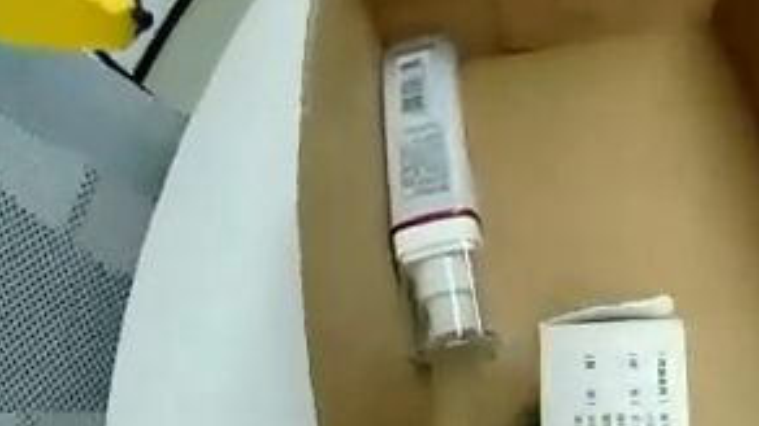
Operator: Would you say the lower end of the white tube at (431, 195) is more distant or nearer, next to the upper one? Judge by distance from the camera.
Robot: nearer
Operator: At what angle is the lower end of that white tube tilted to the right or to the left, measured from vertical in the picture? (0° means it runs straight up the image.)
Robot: 7° right
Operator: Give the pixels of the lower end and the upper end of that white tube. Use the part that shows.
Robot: (455, 350) and (416, 40)
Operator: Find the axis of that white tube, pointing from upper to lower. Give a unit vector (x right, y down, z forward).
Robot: [0.09, 0.90, -0.42]
